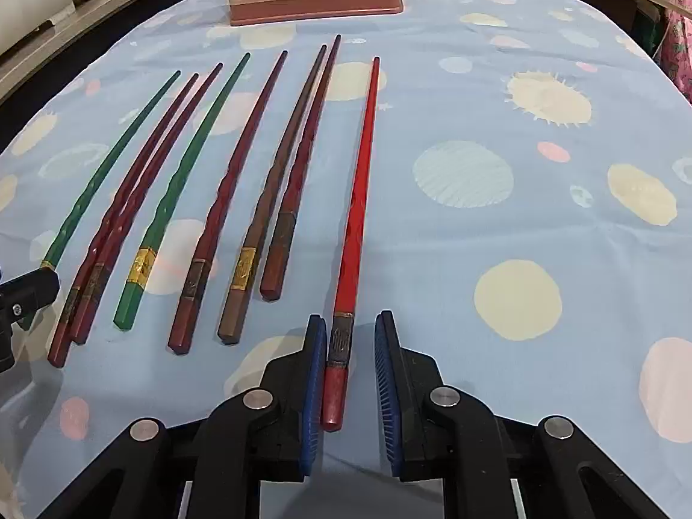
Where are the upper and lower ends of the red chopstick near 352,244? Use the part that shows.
376,57 and 328,431
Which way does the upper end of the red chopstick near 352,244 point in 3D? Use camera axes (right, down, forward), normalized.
[0.11, -0.82, 0.55]
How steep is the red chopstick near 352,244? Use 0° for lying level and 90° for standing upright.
0 degrees.
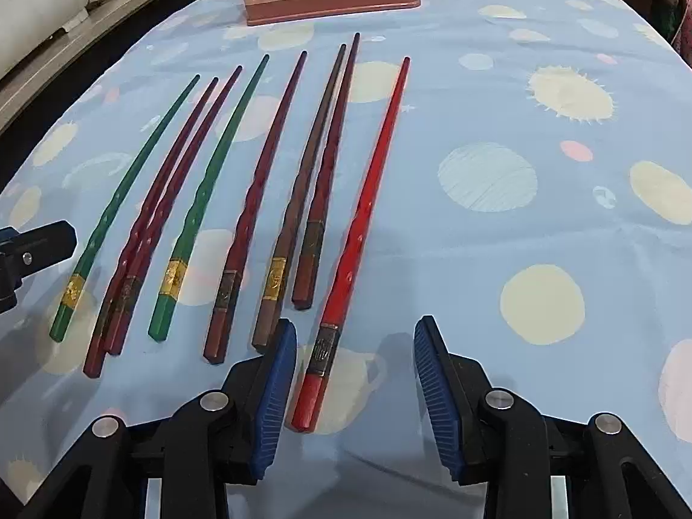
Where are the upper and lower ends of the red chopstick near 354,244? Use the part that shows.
407,57 and 301,431
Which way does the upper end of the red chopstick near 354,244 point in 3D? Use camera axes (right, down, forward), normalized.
[0.24, -0.84, 0.49]
